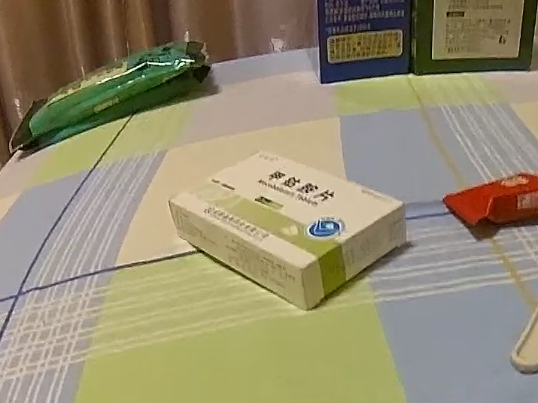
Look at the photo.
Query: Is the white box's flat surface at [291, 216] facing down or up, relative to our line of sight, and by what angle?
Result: Up by 59 degrees.
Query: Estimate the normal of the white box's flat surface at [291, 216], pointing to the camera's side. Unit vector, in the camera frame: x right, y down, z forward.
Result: [-0.17, -0.86, -0.48]
